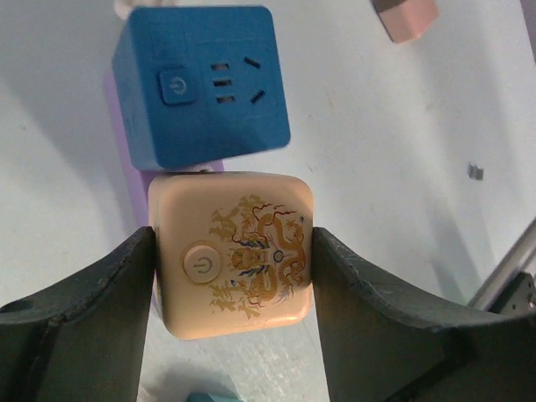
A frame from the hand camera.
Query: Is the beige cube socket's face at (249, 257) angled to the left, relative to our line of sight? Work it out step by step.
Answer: Normal (right, down, forward): (0.33, 0.06, -0.94)
Result: No.
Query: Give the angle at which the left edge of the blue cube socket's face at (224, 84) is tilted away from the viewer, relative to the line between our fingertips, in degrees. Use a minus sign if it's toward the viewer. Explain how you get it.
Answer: Normal (right, down, forward): (0.49, 0.08, -0.87)
Line between the fingertips: (1.00, 0.00, 0.07)
Result: -25
